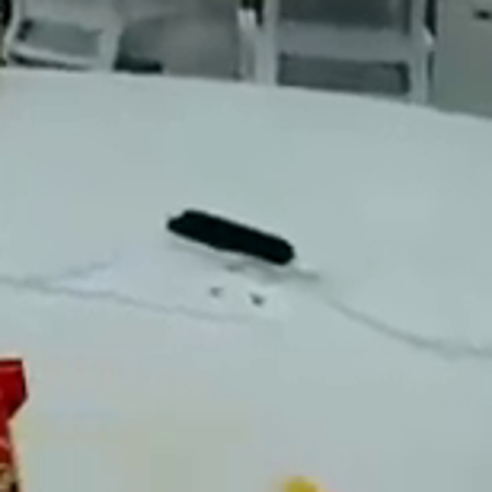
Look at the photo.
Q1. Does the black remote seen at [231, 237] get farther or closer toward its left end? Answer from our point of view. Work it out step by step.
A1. Ends: left [168, 218]; right [293, 256]
Axis, right to left (right, down, forward): x=-0.91, y=-0.27, z=0.31
Result: Farther.

